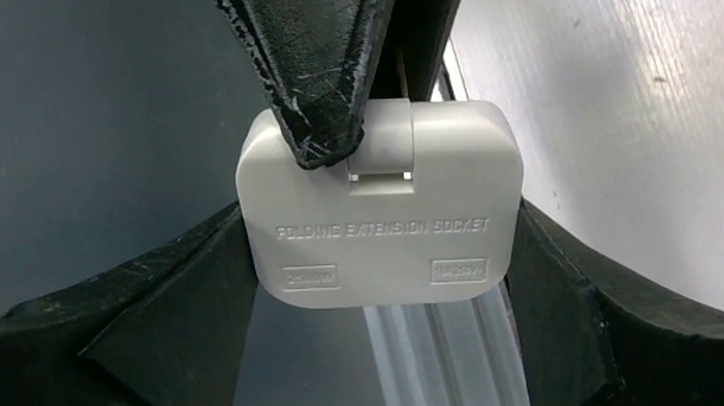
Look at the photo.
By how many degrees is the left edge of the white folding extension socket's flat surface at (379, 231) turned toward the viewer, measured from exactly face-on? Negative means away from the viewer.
-2

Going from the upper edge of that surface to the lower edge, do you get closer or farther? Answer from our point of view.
farther

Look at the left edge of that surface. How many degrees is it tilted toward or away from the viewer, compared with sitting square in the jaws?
toward by 1°

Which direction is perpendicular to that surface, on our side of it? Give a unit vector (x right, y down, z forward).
[-0.06, 0.61, -0.79]

